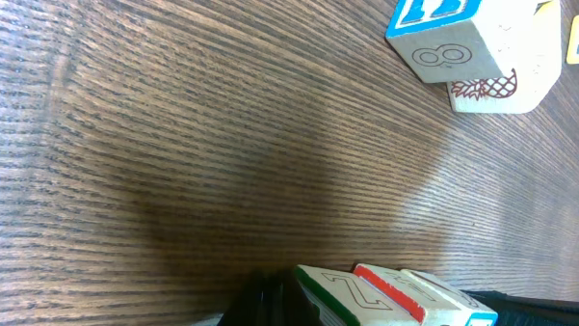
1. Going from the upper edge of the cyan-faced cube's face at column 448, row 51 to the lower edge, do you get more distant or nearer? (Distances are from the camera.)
more distant
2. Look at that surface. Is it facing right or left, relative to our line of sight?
left
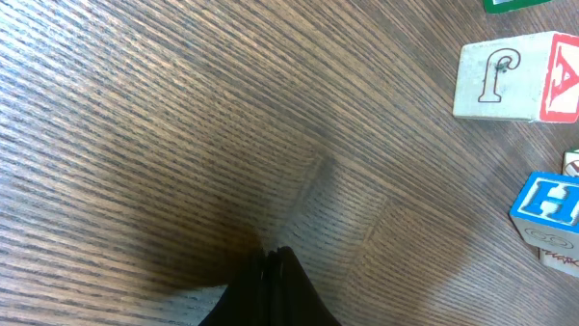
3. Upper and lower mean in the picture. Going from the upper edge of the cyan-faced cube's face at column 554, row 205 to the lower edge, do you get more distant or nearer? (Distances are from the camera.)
nearer
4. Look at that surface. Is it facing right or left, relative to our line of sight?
left
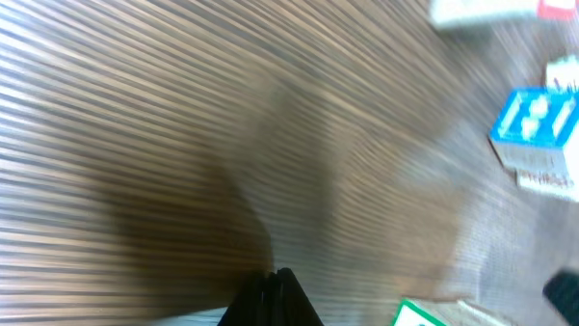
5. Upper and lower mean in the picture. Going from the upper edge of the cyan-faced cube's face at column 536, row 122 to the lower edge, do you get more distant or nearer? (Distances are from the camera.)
nearer
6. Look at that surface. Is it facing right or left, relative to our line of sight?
left
